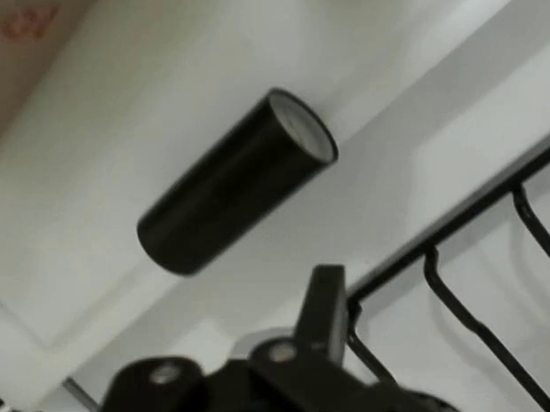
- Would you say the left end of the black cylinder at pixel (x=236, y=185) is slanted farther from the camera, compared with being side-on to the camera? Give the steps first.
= Ends: left (x=155, y=262); right (x=313, y=112)
Axis, right to left (right, down, forward): (-0.66, 0.61, 0.45)
Result: Yes.
